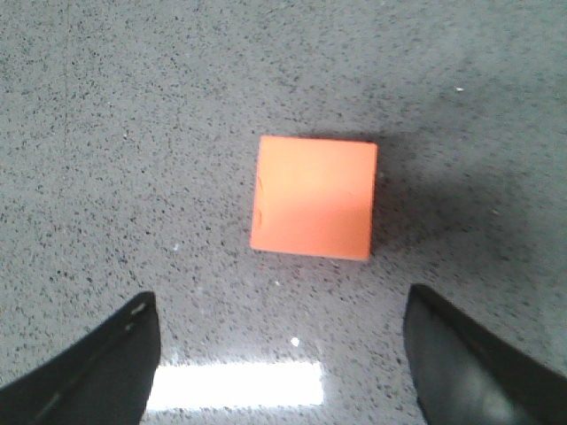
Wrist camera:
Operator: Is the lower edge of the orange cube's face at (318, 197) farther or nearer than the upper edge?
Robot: nearer
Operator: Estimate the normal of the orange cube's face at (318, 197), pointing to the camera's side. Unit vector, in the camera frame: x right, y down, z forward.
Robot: x=-0.10, y=-0.13, z=-0.99
